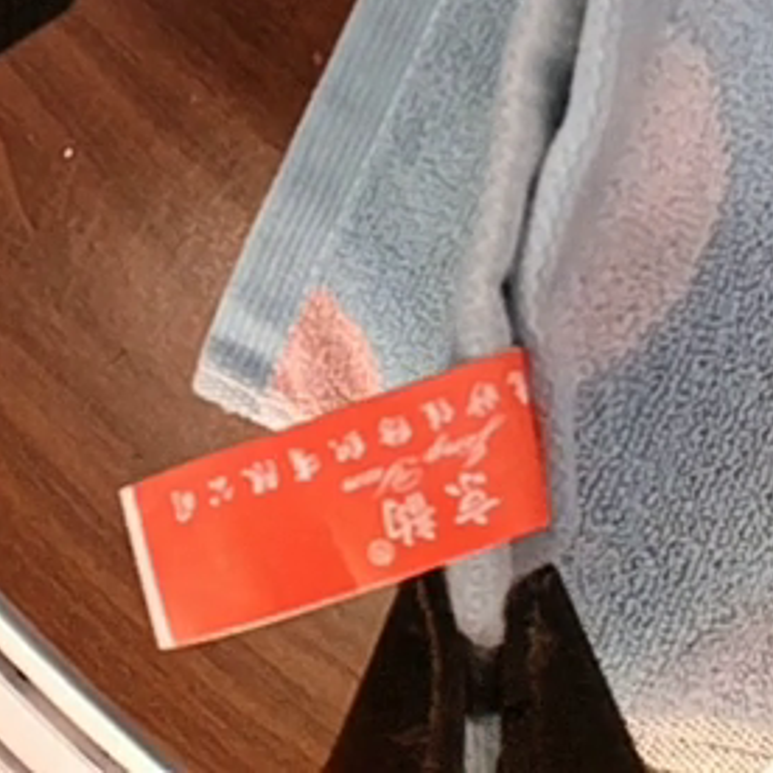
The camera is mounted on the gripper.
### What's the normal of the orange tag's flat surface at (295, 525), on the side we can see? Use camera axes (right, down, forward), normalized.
x=-0.11, y=0.00, z=-0.99

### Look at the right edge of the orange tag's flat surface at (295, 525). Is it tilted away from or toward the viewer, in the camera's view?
Toward

